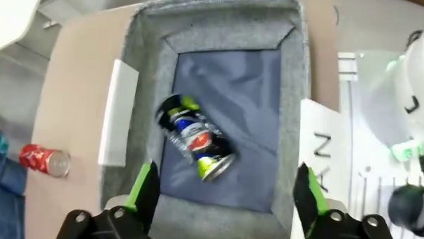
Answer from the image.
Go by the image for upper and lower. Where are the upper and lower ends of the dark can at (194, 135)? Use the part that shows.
(165, 100) and (225, 170)
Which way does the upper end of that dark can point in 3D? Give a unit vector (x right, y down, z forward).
x=-0.65, y=-0.73, z=0.18
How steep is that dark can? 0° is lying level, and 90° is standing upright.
11°
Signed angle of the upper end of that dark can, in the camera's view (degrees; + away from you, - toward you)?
11
